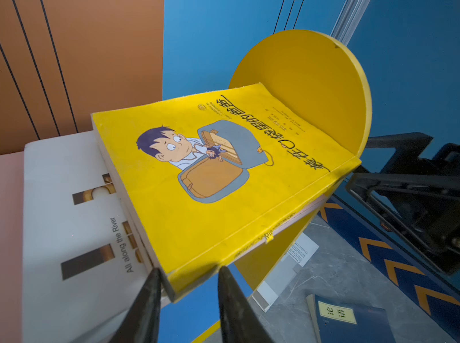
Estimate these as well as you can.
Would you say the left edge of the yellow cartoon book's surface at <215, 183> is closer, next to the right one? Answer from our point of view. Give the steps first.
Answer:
Normal (right, down, forward): [0.30, -0.67, -0.68]
Result: Yes.
